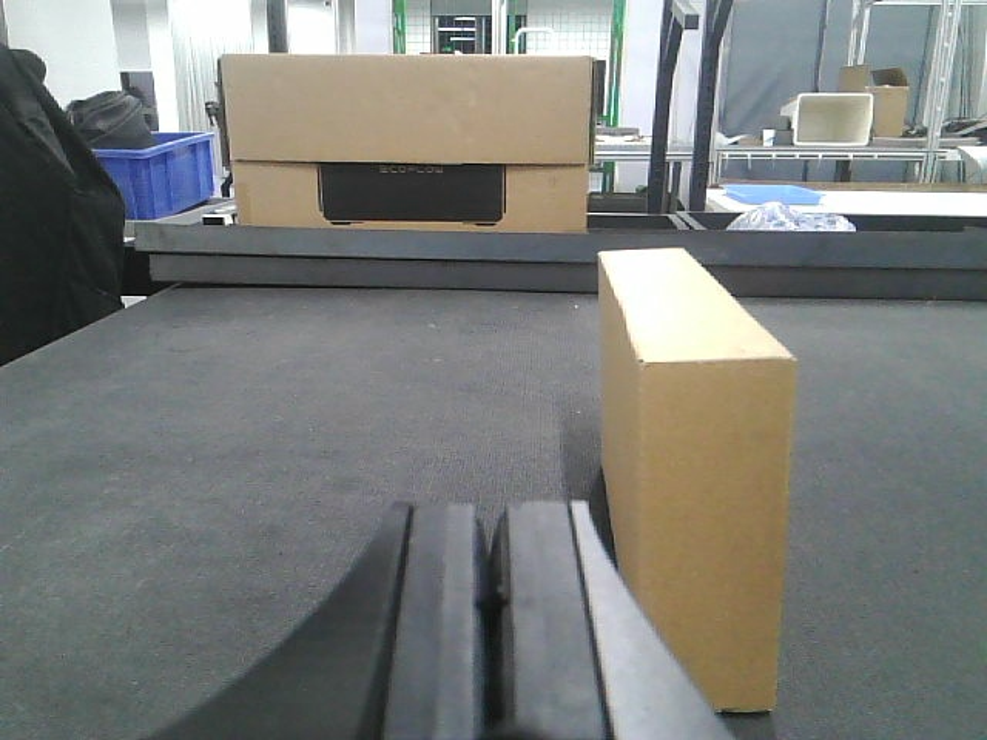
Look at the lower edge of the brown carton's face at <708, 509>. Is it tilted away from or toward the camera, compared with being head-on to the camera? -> Away
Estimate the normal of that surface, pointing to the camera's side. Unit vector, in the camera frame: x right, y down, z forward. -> [0.00, 0.34, -0.94]
